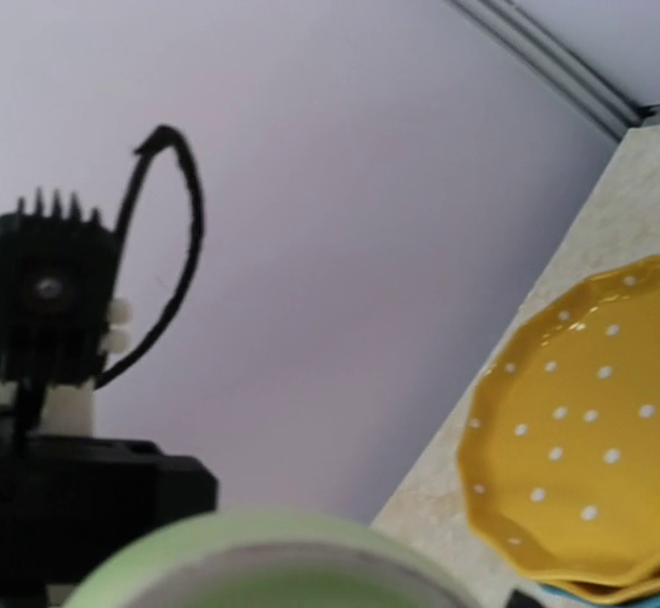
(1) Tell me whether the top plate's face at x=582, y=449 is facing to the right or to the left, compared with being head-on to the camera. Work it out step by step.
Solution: Normal (right, down, forward): x=-0.71, y=-0.58, z=-0.39
Result: Left.
